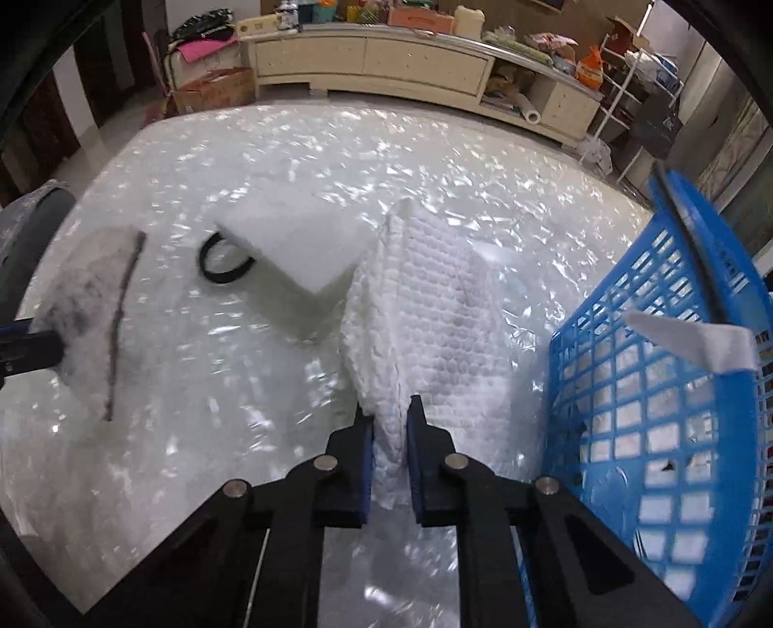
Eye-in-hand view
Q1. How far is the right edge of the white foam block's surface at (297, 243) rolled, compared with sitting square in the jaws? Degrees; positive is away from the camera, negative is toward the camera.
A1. 9

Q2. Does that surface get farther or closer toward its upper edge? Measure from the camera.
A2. Farther.

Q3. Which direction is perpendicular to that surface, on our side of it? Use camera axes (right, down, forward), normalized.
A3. [0.16, -0.40, -0.90]

